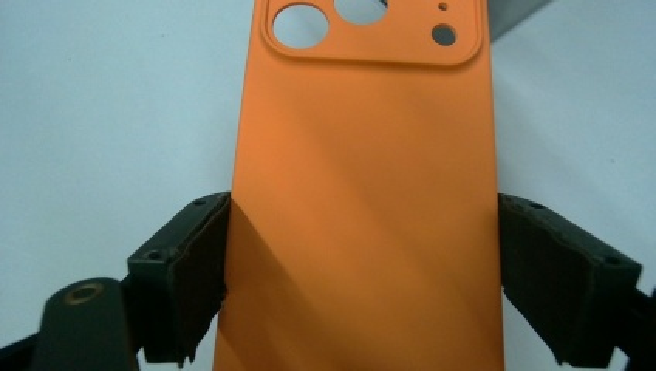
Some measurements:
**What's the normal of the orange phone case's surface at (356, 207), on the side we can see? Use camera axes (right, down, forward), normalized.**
[-0.01, -0.17, -0.98]

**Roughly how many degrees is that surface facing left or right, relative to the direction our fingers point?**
1° left

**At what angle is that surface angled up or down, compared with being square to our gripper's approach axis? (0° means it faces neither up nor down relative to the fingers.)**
28° up

